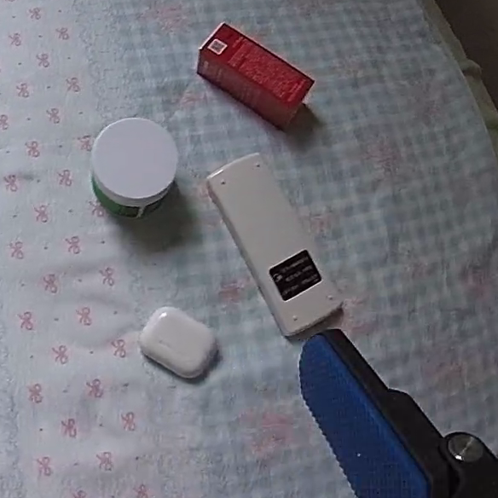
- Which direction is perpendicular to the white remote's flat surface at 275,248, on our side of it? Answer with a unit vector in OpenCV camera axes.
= x=0.17, y=-0.23, z=-0.96
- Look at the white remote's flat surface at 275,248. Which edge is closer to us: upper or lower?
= Lower.
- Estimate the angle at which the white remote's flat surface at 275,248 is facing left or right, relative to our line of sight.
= 13° right.
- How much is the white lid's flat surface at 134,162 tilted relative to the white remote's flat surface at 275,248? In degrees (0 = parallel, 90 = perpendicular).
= 6°.
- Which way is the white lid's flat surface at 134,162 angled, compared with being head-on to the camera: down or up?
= Up.
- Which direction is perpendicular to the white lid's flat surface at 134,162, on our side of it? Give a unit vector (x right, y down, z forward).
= x=0.27, y=-0.21, z=-0.94
